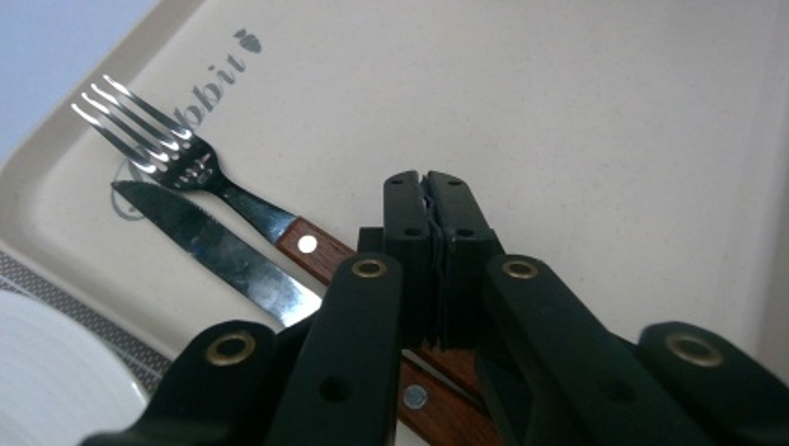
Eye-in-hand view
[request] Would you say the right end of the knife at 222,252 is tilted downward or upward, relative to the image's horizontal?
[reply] down
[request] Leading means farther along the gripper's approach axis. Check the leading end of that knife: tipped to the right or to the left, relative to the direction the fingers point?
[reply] left
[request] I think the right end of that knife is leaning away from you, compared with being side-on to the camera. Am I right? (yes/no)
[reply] no
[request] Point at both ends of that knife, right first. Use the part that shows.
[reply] 309,320 and 122,175
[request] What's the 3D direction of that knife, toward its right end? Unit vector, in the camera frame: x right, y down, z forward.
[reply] (0.80, 0.48, -0.35)
